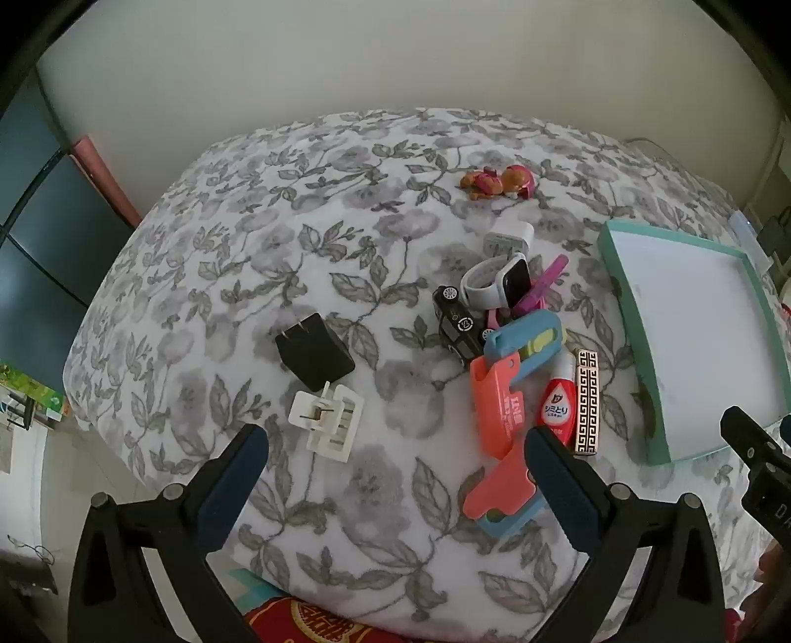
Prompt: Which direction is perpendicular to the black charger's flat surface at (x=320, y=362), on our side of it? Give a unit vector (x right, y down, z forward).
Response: (0.47, 0.62, -0.62)

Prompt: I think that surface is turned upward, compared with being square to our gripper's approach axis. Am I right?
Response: no

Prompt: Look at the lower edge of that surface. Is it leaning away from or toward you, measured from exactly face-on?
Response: away

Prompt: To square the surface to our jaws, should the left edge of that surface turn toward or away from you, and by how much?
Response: turn it away from me by 28 degrees

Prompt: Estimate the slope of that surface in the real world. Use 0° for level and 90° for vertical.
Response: 81 degrees

